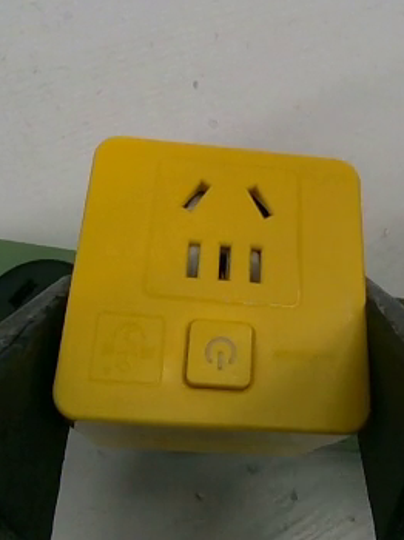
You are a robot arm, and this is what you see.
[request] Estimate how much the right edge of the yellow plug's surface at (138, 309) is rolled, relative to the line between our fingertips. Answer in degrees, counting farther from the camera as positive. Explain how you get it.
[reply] Normal (right, down, forward): [0.09, -0.31, -0.95]
Line between the fingertips: [1.00, 0.01, -0.07]
Result: 9
